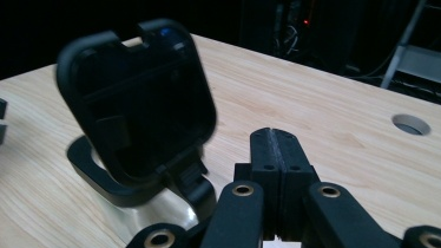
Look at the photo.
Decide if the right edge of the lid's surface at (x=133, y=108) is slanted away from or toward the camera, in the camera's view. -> away from the camera
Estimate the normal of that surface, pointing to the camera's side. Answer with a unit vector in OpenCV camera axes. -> x=0.61, y=0.17, z=-0.77
